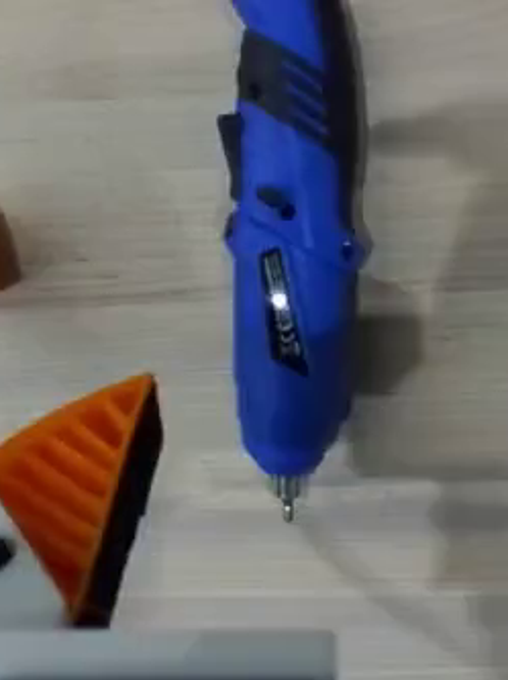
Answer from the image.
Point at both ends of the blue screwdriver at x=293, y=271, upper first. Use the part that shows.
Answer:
x=288, y=0 and x=297, y=521
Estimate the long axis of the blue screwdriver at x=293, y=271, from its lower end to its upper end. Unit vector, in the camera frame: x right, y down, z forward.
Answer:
[-0.02, -0.99, -0.11]
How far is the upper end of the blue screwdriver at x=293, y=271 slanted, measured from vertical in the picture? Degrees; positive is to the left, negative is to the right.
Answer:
1
